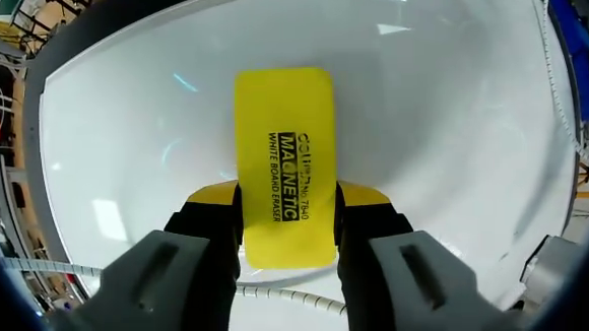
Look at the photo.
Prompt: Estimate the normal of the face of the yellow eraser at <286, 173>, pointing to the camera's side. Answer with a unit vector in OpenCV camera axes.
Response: [0.03, 0.20, -0.98]

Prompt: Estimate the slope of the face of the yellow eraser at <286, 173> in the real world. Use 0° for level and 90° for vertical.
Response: 6 degrees

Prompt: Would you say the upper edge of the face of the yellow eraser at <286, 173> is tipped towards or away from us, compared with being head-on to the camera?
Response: towards

